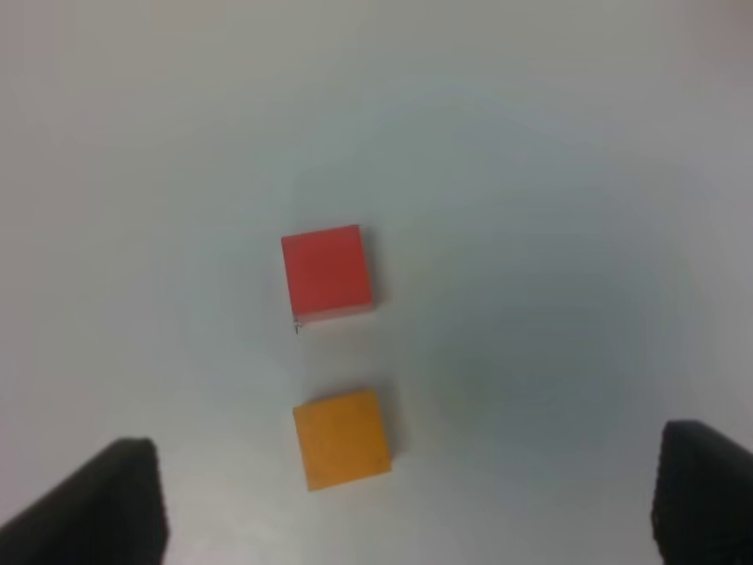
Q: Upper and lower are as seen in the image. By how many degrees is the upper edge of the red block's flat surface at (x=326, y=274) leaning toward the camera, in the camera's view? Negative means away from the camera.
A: -16
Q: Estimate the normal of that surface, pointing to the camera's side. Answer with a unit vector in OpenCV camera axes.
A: x=0.04, y=-0.27, z=-0.96
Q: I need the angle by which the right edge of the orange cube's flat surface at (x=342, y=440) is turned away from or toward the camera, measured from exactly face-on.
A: away by 1 degree
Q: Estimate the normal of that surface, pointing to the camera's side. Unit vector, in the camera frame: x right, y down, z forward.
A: x=0.07, y=-0.24, z=-0.97
